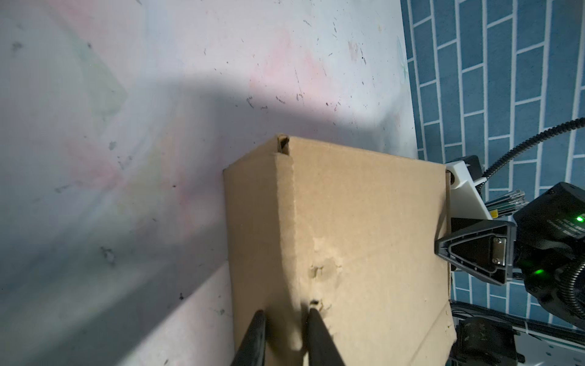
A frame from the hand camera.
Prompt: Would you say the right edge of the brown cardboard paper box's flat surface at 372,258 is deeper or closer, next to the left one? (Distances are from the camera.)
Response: Deeper.

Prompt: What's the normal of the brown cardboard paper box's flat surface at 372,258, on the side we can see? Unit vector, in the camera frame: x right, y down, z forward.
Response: (0.67, -0.07, -0.74)

